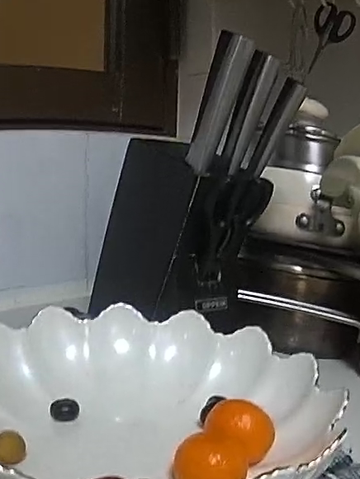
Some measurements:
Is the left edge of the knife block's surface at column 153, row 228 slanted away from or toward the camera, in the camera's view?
Away
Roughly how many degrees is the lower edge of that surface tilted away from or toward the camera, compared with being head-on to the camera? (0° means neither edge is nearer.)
Away by 3 deg
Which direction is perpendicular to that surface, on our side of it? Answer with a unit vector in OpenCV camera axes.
x=-0.75, y=0.03, z=-0.66
